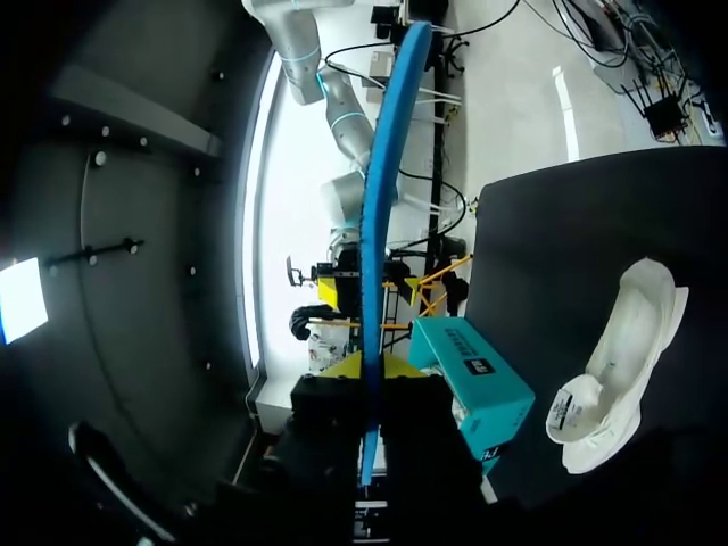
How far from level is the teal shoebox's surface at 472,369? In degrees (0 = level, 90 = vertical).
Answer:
90 deg
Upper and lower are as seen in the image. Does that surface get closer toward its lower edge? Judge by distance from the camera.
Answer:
yep
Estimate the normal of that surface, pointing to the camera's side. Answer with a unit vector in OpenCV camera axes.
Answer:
(0.07, -0.97, -0.22)
